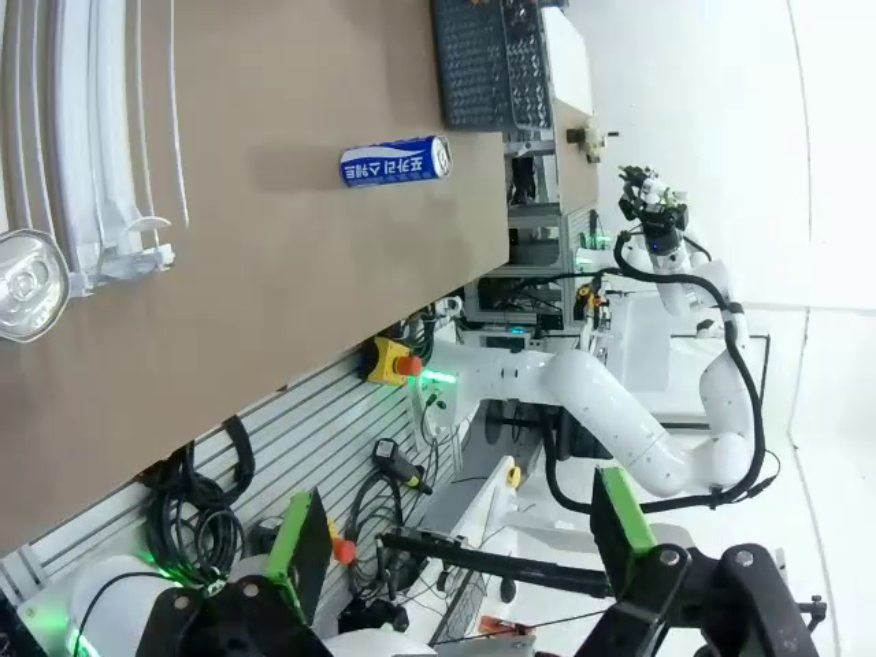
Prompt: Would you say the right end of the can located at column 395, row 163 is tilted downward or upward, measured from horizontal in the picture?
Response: Up

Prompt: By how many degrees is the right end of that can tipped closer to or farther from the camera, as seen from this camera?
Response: 28° closer

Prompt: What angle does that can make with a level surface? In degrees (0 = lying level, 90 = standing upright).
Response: 87°

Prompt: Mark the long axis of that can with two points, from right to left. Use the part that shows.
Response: column 451, row 154 and column 340, row 173

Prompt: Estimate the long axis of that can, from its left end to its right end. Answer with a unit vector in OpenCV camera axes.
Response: [0.91, 0.00, -0.42]

